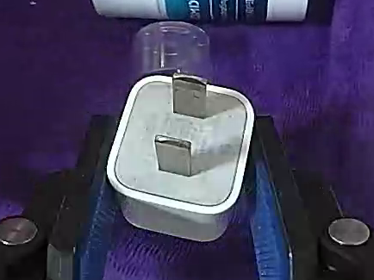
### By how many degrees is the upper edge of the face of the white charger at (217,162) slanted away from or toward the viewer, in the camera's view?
12° away

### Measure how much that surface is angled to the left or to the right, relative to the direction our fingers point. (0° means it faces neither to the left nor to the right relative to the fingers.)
5° left

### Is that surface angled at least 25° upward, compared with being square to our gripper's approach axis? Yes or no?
yes

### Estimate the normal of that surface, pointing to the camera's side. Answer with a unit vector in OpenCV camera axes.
[-0.05, -0.25, -0.97]

